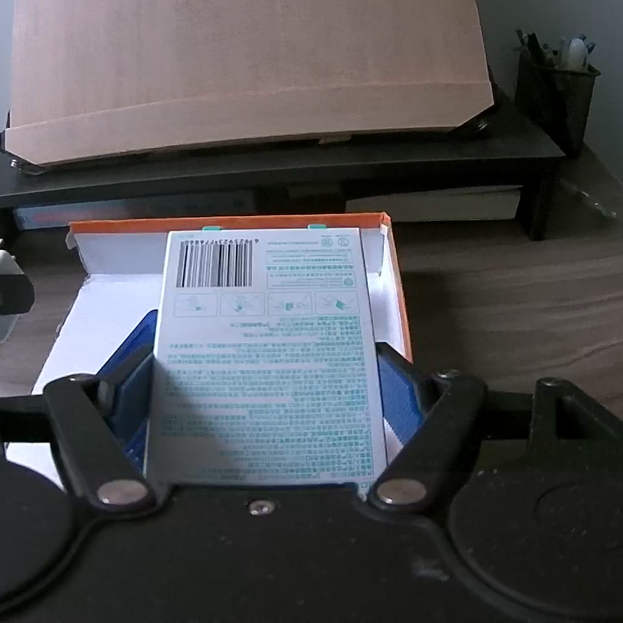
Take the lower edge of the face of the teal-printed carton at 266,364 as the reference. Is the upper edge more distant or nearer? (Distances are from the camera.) more distant
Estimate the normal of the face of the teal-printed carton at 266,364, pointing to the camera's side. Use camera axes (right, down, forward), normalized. x=0.06, y=-0.48, z=-0.87
